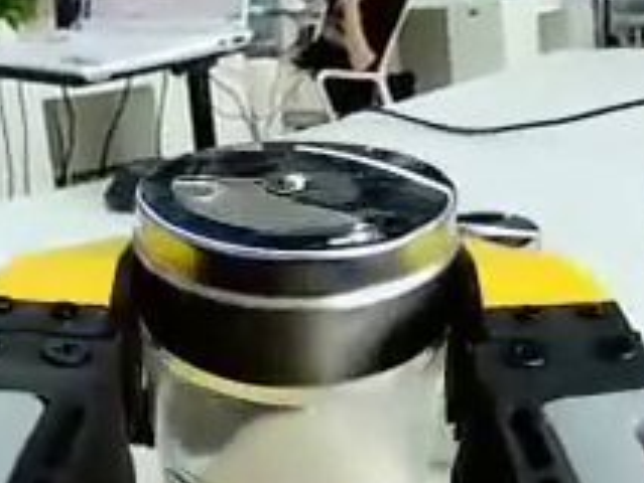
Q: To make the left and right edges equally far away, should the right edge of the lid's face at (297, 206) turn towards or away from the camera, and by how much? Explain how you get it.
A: Normal (right, down, forward): (0.02, -0.89, -0.46)
Result: Turn it 2° towards the camera
